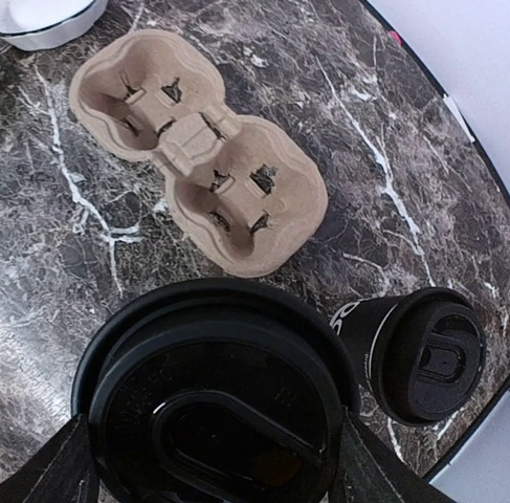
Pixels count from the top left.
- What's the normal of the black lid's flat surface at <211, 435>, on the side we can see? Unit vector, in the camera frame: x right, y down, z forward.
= x=0.17, y=0.02, z=-0.98
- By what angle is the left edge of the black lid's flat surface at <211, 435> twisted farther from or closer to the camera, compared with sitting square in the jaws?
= 3° closer
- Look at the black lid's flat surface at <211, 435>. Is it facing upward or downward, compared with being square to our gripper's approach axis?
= up
